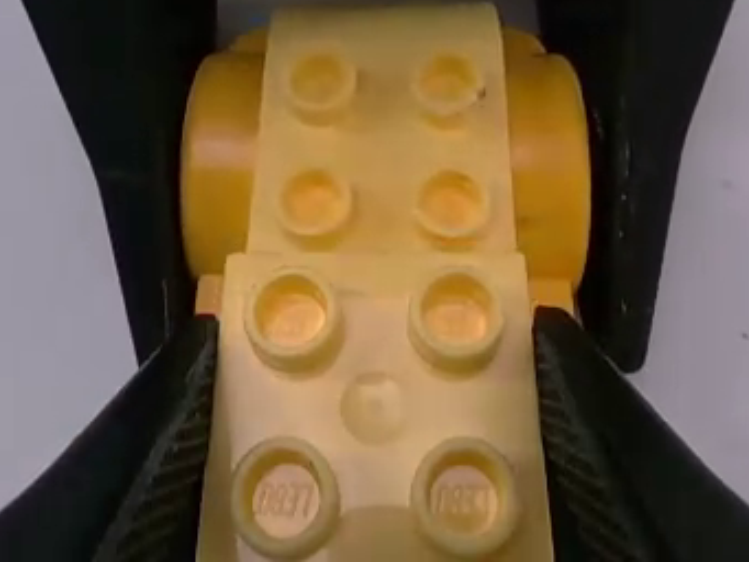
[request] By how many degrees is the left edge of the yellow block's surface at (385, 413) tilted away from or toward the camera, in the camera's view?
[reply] 0 degrees.
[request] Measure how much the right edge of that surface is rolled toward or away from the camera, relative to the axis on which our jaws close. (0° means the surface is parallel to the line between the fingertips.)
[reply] 0 degrees.
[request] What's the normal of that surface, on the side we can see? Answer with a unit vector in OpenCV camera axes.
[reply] (-0.01, -0.26, -0.97)
